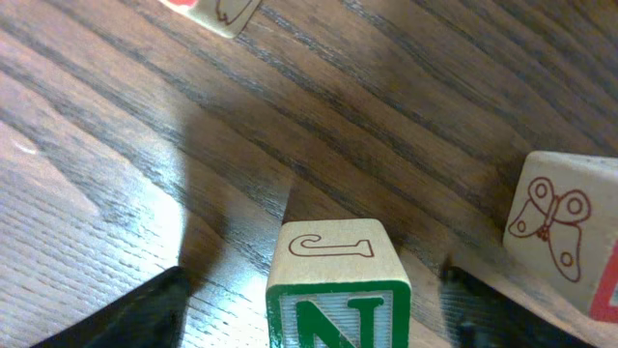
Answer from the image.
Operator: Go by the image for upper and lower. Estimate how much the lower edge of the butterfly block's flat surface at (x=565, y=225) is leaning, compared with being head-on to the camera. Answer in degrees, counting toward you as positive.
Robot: 4
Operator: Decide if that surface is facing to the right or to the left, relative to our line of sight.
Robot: Left.
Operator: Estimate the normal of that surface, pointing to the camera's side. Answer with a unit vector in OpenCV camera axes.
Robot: x=-0.99, y=-0.10, z=-0.04
